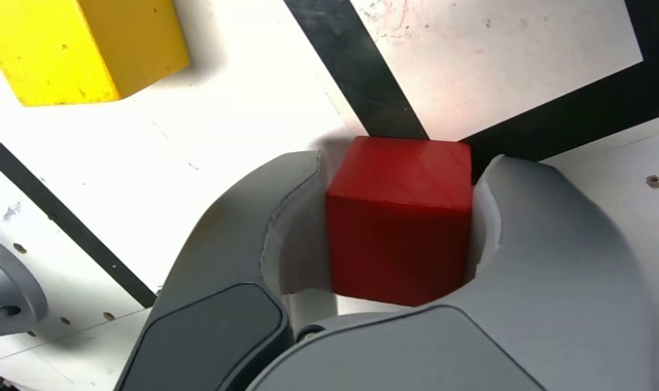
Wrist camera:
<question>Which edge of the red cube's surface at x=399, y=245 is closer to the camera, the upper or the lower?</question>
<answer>The upper edge.</answer>
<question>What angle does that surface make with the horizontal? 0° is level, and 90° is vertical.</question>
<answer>3°.</answer>
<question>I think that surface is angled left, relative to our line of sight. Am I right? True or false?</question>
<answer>True.</answer>
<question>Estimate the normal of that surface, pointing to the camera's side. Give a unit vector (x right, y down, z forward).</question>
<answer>(-0.29, 0.50, -0.82)</answer>
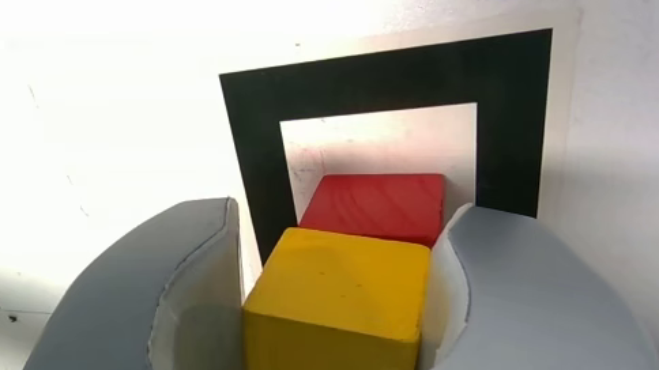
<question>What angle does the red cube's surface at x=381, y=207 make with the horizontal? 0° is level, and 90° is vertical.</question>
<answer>89°.</answer>
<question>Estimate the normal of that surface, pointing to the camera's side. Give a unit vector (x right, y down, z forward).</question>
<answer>(-0.08, -0.91, -0.41)</answer>
